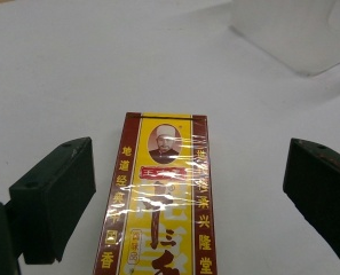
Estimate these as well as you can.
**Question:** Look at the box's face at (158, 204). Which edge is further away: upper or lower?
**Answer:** Upper.

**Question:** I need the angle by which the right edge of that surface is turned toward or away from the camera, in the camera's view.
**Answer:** 1 degree away.

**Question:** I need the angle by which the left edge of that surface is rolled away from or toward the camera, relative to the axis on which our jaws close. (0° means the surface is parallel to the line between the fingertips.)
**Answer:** 3 degrees toward.

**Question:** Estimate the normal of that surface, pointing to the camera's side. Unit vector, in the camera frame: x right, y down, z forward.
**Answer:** [0.06, -0.65, -0.76]

